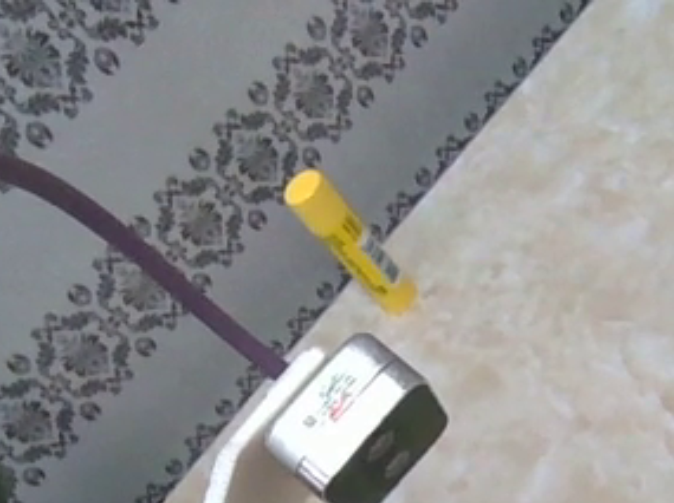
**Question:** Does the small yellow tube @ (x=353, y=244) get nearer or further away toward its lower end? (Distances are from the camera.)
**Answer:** further away

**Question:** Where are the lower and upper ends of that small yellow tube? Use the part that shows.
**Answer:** (x=408, y=307) and (x=295, y=176)

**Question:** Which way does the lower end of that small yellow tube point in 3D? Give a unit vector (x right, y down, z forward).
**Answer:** (0.56, 0.62, 0.54)

